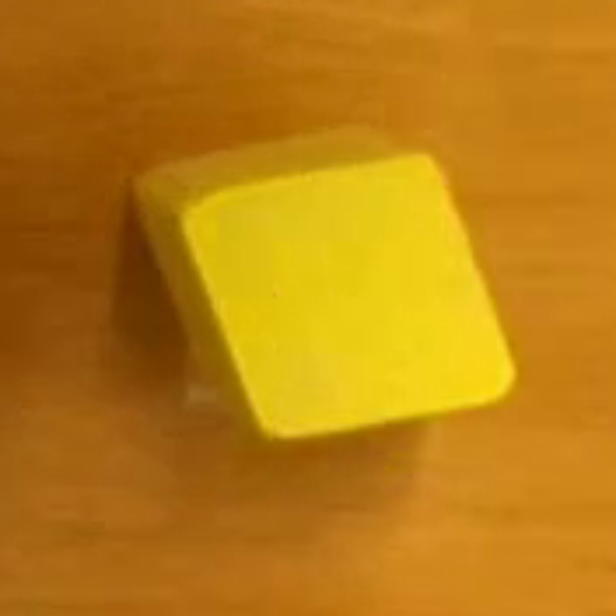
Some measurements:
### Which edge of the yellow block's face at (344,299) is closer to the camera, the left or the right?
the left edge

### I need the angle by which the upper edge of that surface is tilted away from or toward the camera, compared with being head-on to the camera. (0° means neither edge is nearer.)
away from the camera by 8°

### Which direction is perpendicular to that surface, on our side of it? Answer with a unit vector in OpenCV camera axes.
x=0.29, y=-0.13, z=-0.95

